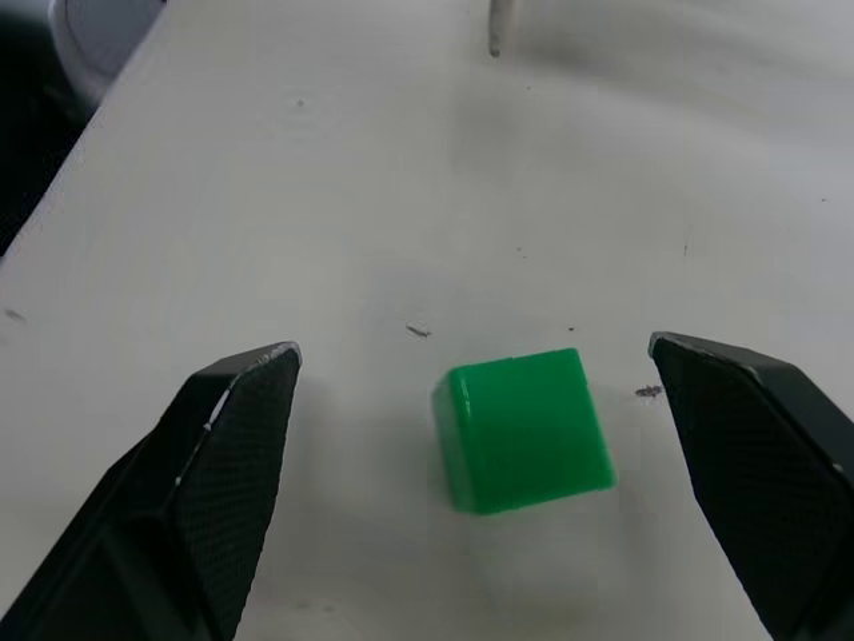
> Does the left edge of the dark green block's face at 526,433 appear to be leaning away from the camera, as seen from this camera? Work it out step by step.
Normal (right, down, forward): (0.08, -0.32, -0.95)
Result: nope
